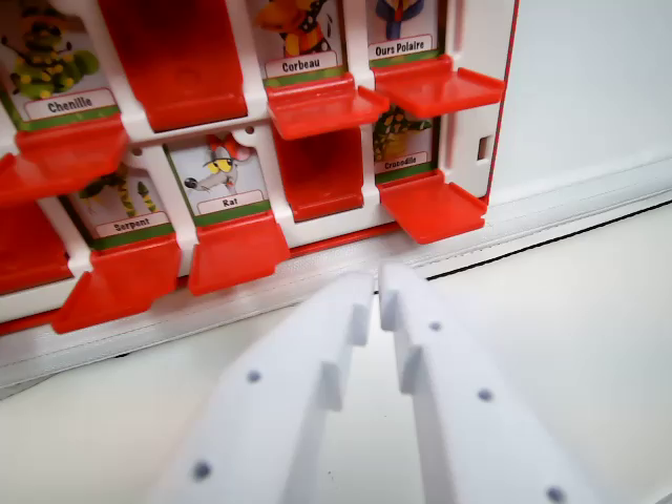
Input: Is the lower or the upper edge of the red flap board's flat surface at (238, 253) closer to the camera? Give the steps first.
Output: Normal (right, down, forward): x=-0.10, y=-0.82, z=-0.57
Result: lower
